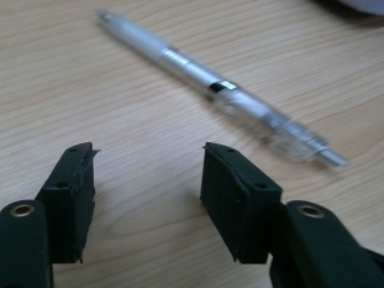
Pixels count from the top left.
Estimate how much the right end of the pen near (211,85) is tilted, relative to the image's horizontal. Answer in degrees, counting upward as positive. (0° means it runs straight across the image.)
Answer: -34
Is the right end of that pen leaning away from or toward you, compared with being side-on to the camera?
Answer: Toward me
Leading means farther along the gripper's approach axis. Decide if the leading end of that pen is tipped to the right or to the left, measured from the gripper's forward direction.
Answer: To the left
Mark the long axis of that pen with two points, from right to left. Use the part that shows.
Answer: (339,170) and (98,10)
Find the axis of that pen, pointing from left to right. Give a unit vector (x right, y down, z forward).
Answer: (0.77, 0.62, -0.14)
